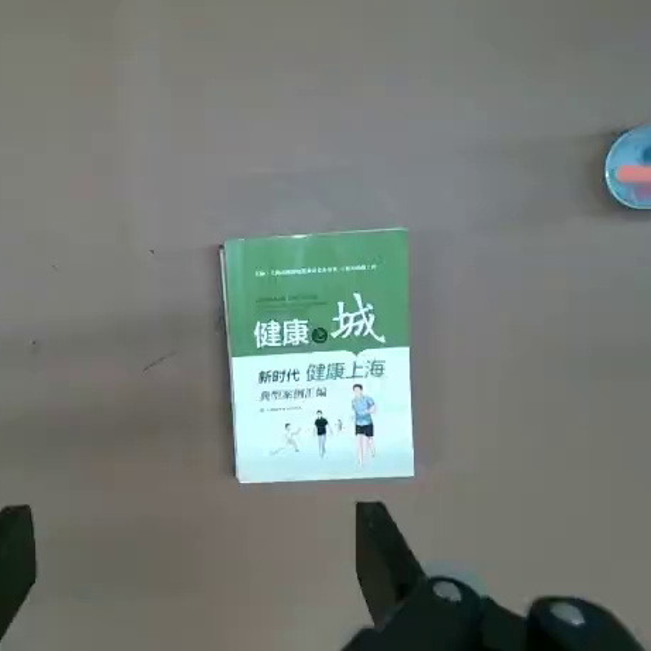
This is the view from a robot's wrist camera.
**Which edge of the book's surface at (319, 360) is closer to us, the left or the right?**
Left

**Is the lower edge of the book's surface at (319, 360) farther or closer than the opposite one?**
Farther

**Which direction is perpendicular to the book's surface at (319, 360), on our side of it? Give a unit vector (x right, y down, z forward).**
(0.16, 0.11, -0.98)

